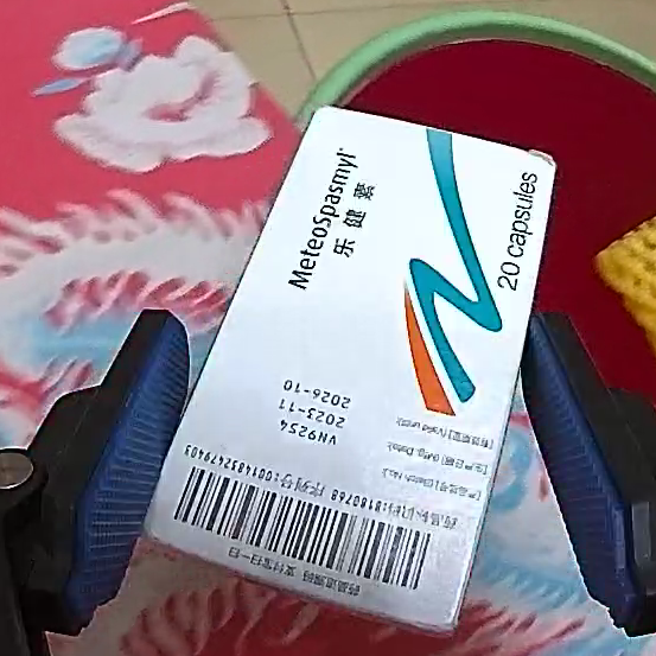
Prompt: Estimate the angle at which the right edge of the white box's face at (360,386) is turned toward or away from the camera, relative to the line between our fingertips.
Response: 1 degree away.

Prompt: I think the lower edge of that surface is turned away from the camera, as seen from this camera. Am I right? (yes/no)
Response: No.

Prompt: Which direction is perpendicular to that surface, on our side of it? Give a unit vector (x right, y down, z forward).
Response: (-0.01, -0.42, -0.91)

